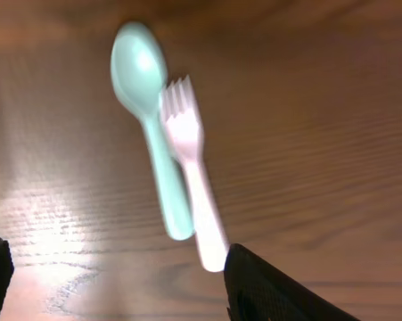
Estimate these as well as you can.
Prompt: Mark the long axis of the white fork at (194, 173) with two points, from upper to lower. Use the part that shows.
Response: (170, 82) and (220, 271)

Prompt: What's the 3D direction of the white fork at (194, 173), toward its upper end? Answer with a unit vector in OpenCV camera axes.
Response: (-0.22, -0.90, -0.37)

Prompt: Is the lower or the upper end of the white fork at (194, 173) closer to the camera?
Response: Upper.

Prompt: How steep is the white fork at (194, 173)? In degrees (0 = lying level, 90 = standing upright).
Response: 0 deg.

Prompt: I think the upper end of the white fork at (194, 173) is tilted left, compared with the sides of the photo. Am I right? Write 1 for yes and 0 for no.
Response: 1

